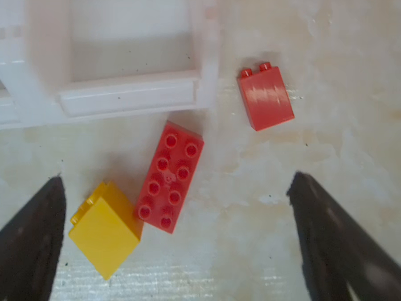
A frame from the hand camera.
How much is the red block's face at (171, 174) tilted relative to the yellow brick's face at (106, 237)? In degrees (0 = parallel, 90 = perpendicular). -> 2 degrees.
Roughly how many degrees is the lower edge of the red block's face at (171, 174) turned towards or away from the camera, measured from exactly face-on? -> Away by 16 degrees.
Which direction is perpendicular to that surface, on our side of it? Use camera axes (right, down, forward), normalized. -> (0.06, 0.22, -0.97)
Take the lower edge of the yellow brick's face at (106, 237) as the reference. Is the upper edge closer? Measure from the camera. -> Yes.
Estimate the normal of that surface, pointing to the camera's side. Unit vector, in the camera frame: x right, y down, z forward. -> (0.07, 0.24, -0.97)
